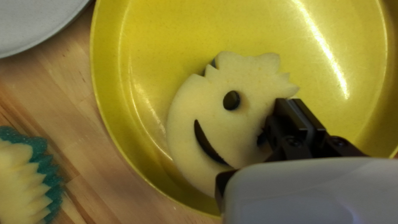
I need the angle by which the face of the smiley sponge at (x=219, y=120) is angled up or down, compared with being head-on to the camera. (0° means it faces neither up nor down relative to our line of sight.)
Down by 6 deg
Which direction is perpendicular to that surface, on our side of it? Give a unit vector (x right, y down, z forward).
[-0.02, 0.06, -1.00]
